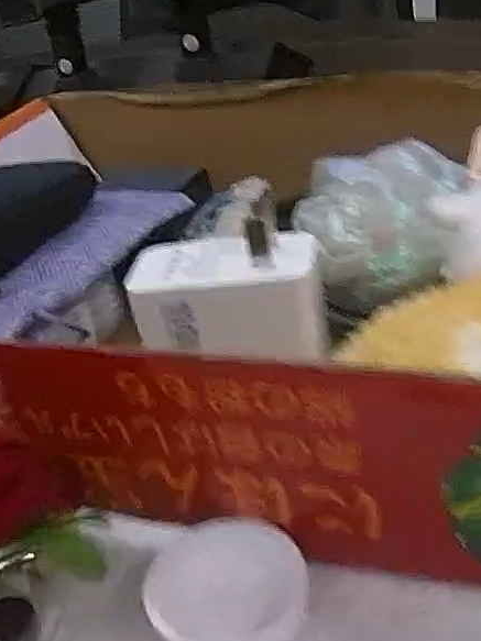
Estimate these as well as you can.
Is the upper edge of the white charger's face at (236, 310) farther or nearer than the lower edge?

Nearer

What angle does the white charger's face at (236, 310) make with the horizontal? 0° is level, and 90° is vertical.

88°

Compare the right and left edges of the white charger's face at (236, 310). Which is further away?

Left

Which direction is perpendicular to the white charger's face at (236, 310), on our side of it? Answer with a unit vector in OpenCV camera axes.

[-0.17, 0.56, -0.81]

